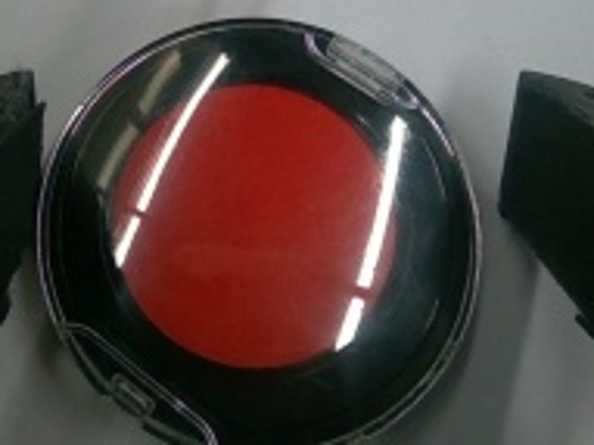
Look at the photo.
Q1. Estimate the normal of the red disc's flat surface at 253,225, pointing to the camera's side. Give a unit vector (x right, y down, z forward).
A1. [0.12, -0.19, -0.97]

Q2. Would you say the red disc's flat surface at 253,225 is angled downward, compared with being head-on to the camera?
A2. No

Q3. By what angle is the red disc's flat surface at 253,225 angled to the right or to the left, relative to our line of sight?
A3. 4° right

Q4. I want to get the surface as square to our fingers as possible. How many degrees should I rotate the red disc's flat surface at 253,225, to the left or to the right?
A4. Turn it 1° left

